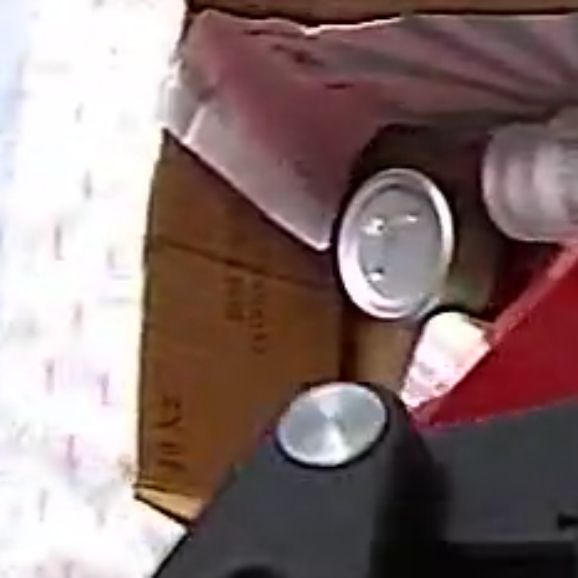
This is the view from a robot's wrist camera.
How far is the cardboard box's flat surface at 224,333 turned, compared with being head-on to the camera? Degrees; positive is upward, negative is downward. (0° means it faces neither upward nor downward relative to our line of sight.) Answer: 0
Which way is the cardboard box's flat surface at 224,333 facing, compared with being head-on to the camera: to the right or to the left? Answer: right
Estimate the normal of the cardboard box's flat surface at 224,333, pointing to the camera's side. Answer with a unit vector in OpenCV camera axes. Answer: [0.59, -0.02, -0.81]
